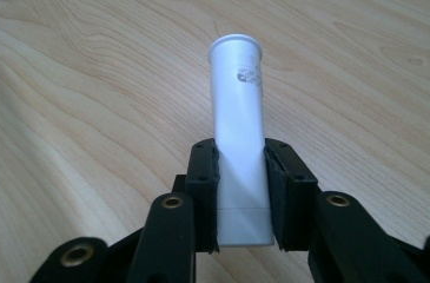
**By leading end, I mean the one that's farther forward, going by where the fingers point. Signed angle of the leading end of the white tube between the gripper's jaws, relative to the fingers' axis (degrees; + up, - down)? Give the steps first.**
Ends: upper <234, 34>; lower <245, 245>
Axis, lower to upper (right, down, forward): [-0.02, -0.95, 0.31]
Fingers: [0.01, -0.31, 0.95]
Result: 54

